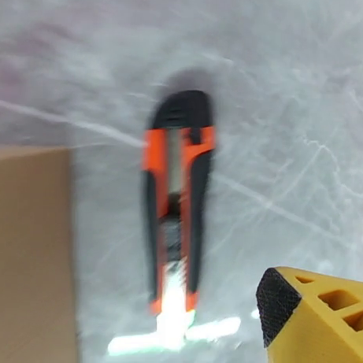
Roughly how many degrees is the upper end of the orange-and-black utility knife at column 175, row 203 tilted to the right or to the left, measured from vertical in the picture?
to the right by 3 degrees
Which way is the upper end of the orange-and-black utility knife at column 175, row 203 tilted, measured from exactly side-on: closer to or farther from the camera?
closer to the camera
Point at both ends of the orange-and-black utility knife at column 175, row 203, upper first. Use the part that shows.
column 178, row 89 and column 167, row 315
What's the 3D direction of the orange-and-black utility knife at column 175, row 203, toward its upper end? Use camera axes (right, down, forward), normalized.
(0.03, -0.98, -0.20)
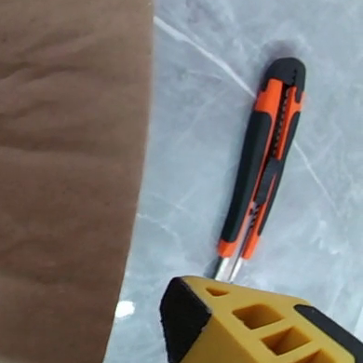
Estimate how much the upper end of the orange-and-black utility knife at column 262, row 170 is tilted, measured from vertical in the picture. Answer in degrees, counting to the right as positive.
16
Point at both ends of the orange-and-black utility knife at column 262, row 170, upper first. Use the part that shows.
column 286, row 55 and column 221, row 281
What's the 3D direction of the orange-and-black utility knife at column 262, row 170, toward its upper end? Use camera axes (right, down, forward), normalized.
(0.29, -0.95, -0.13)
